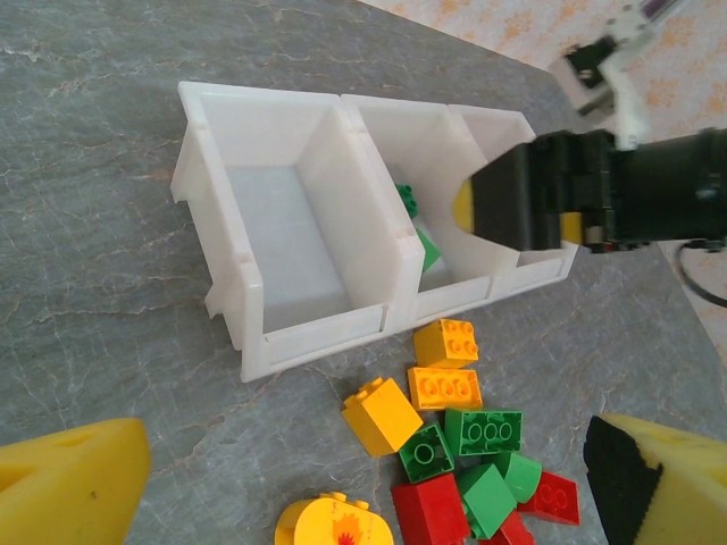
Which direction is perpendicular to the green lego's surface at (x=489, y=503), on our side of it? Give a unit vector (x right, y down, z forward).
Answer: x=0.49, y=-0.43, z=-0.76
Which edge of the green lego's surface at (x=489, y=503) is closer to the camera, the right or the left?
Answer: the left edge
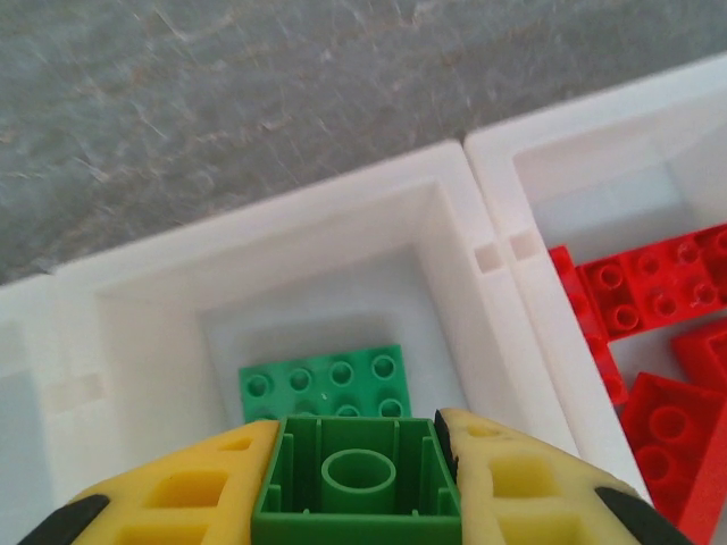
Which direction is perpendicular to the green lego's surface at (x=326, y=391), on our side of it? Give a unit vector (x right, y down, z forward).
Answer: x=0.04, y=-0.16, z=-0.99
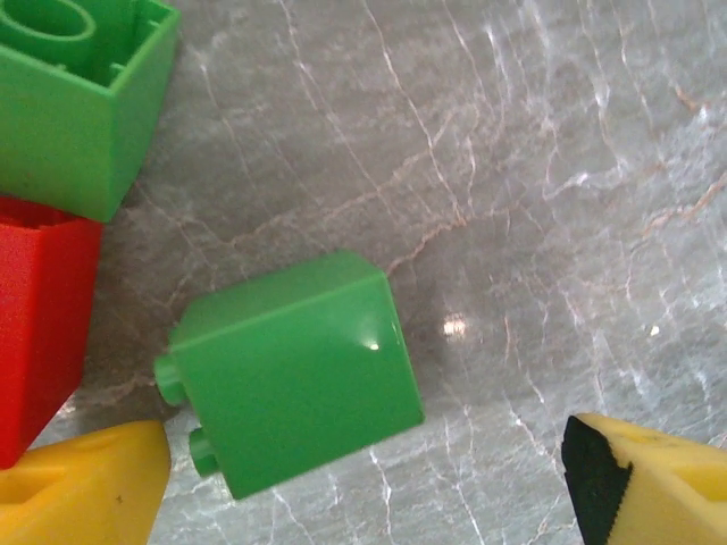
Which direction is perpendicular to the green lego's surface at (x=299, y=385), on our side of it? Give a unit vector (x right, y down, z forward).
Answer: x=0.25, y=0.14, z=-0.96
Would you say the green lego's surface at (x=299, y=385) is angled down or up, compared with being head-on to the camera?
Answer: down
